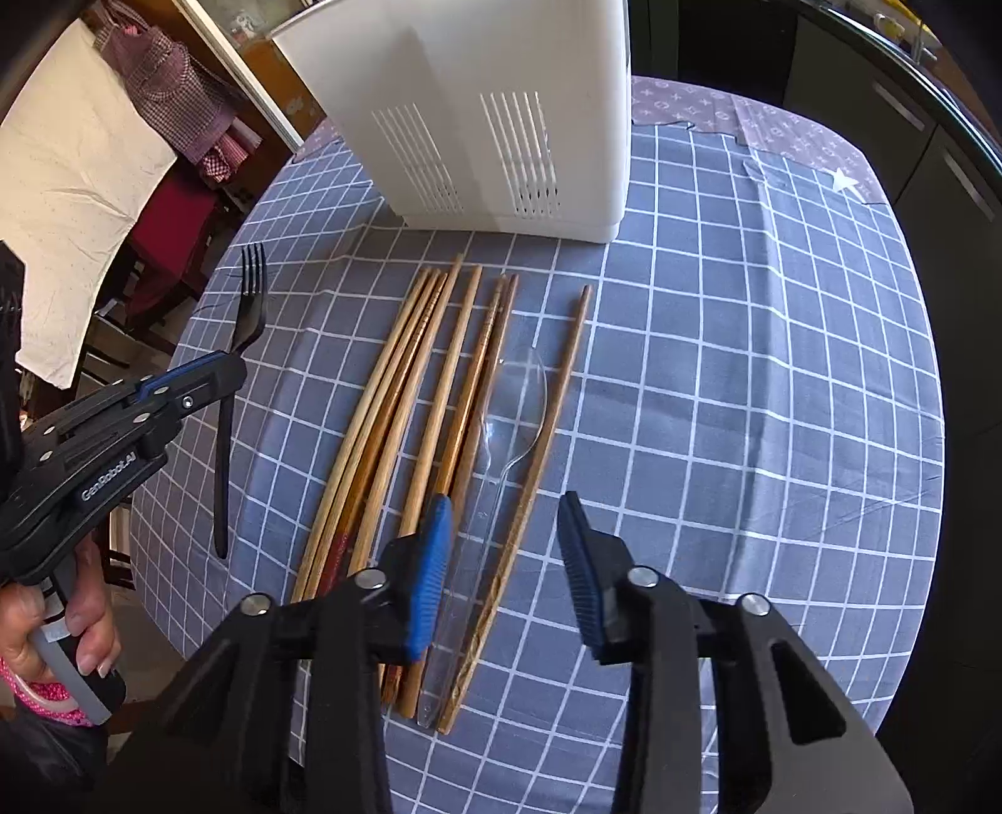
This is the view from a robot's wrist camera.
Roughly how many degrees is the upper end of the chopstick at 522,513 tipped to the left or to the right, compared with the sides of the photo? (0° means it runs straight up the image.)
Right by 18°.
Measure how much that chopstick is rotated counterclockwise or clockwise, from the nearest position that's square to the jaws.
CW by 20°.
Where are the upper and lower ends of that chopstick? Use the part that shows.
589,285 and 442,733
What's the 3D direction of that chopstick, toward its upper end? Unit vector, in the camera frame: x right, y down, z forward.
[0.31, -0.93, 0.20]
